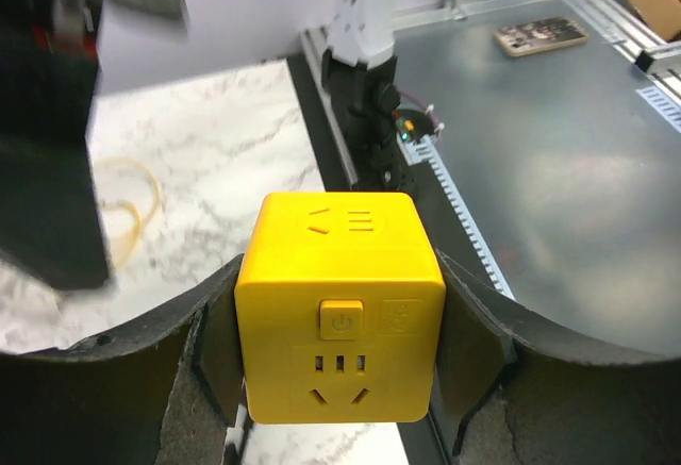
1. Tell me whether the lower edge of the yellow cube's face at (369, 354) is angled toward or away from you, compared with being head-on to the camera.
away
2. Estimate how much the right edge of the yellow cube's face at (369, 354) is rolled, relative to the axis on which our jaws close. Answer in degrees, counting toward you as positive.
-3
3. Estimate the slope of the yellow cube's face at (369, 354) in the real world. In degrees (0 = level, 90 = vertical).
59 deg
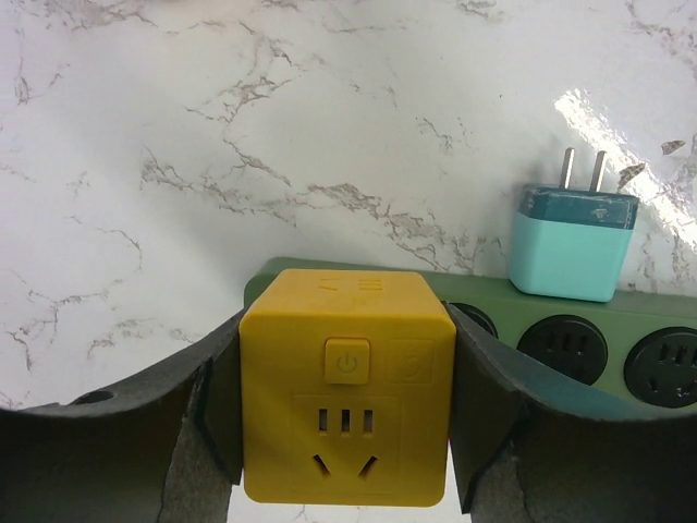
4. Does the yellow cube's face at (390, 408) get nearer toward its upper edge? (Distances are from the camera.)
yes
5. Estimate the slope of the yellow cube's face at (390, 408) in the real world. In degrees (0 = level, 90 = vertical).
7 deg
